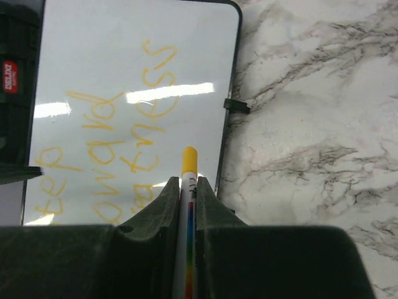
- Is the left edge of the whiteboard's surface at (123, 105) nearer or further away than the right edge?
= further away
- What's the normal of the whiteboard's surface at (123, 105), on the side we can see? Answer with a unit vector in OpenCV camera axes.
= (-0.11, 0.03, -0.99)
